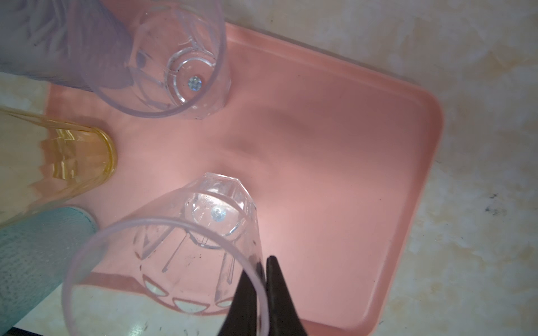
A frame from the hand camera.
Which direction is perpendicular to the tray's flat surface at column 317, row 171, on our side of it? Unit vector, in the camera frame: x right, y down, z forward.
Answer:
x=0.06, y=0.14, z=-0.99
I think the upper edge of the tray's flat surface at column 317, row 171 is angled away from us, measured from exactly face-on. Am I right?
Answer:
No.
